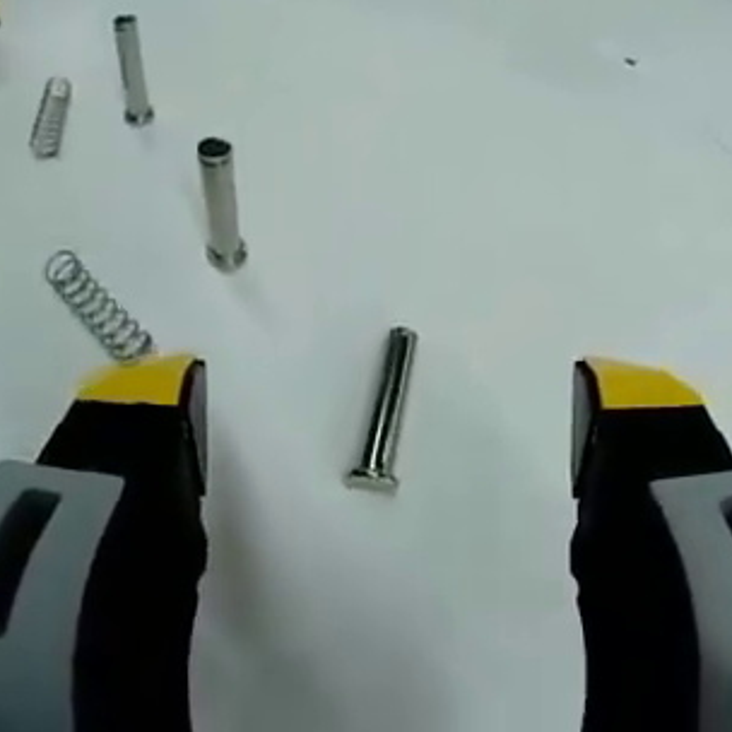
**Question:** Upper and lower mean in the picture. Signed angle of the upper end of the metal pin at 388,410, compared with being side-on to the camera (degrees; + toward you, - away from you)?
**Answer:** -22

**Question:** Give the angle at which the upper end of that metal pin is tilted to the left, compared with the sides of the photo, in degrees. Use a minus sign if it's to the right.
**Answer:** -12

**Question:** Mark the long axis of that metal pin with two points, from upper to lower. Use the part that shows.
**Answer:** 405,328 and 369,491

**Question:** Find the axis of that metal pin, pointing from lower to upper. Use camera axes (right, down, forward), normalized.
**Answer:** x=0.21, y=-0.88, z=0.43

